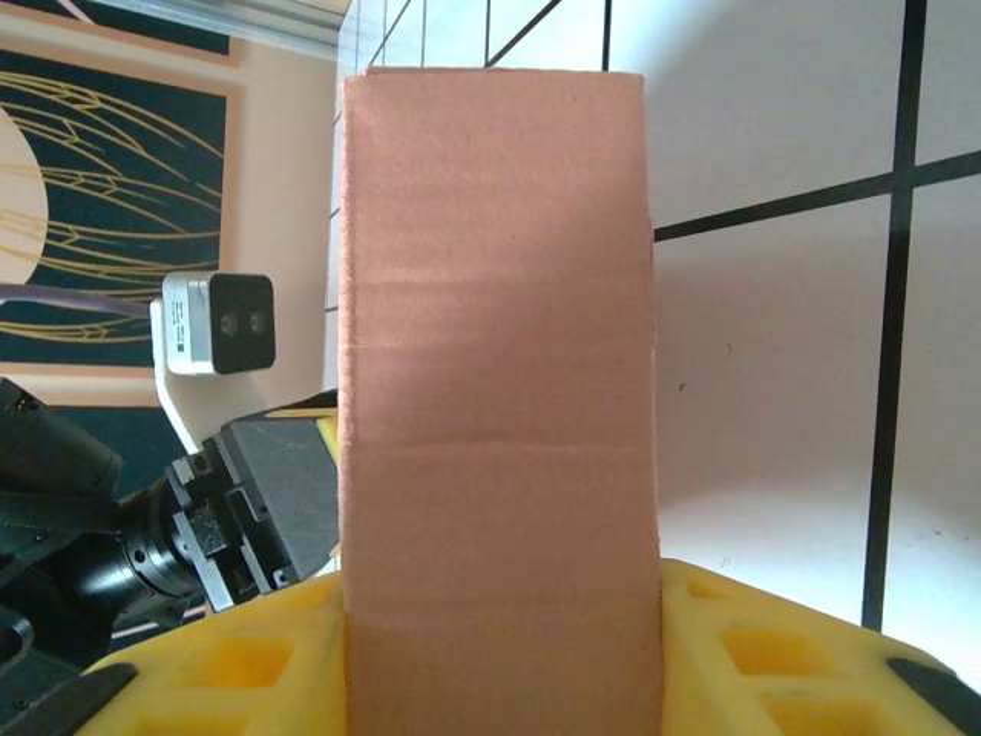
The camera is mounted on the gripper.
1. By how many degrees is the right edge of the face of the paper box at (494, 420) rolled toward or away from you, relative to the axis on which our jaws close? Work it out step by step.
Normal (right, down, forward): [0.00, -0.05, -1.00]
Line between the fingertips: [1.00, -0.02, -0.01]
Result: Away from me by 1 degree
